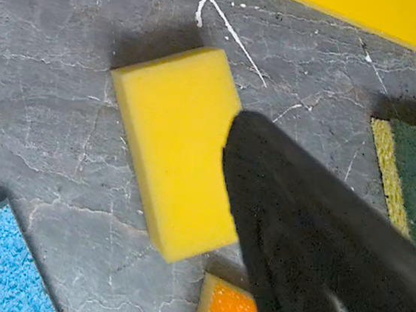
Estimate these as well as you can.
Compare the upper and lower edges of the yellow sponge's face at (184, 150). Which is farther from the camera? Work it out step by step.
Normal (right, down, forward): (0.36, 0.16, -0.92)
Result: lower
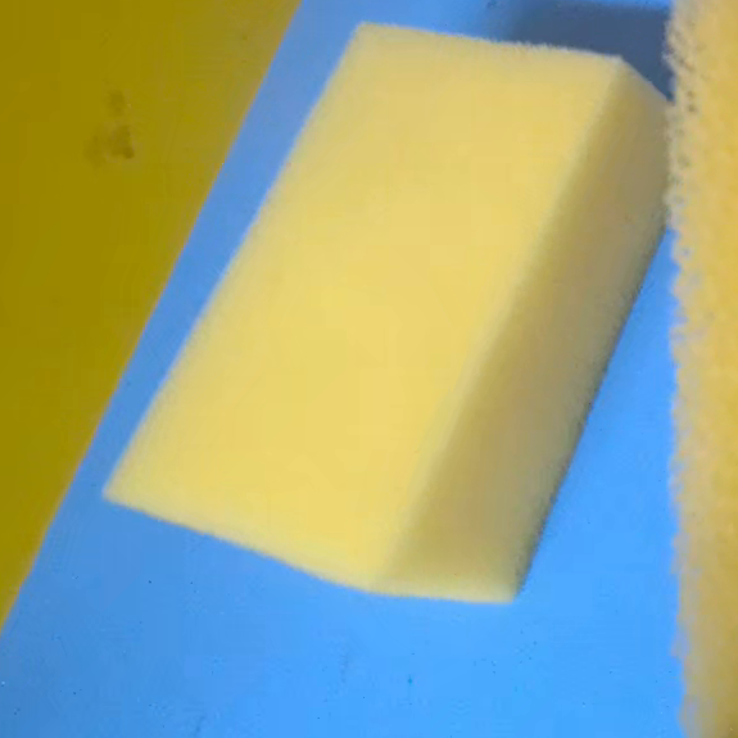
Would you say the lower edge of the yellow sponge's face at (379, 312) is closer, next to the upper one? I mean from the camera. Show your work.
Normal (right, down, forward): (-0.71, -0.31, -0.64)
Result: yes
